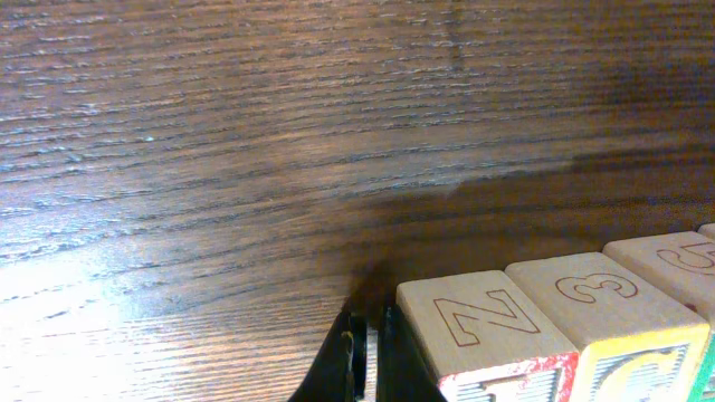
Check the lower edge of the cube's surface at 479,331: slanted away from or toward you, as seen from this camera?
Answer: toward
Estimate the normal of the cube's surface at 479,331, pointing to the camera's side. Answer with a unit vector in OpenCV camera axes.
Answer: x=-0.02, y=-0.89, z=-0.46
